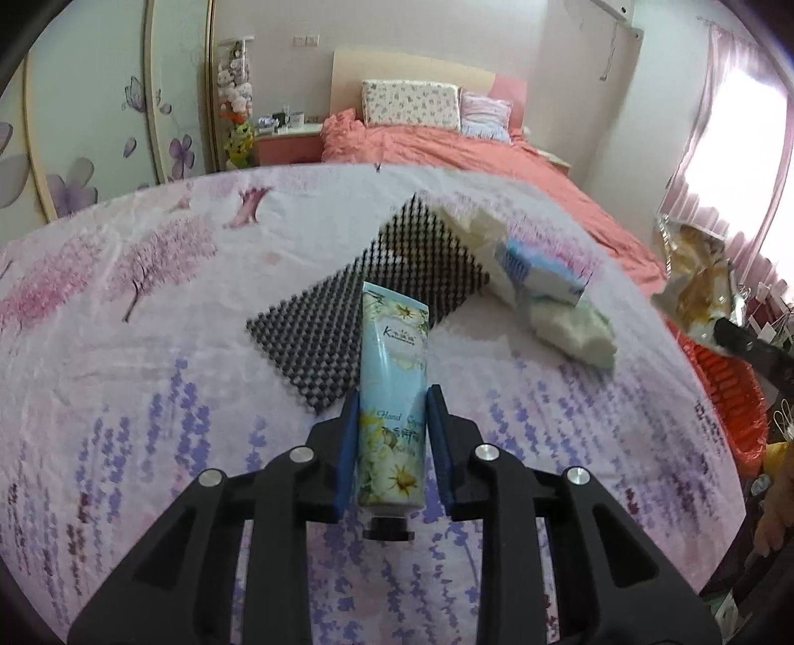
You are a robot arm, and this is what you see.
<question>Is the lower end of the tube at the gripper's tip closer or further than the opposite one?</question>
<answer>Closer.</answer>
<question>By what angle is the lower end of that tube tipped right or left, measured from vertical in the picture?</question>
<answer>1 degree left.</answer>
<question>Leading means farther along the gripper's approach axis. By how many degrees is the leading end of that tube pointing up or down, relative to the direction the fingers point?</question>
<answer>39 degrees up.</answer>
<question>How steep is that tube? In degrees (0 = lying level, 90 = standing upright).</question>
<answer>7 degrees.</answer>
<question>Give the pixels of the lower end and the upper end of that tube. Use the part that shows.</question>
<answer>column 390, row 540 and column 394, row 282</answer>
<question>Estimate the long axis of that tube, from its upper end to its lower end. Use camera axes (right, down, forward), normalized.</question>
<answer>(-0.01, 0.81, -0.59)</answer>
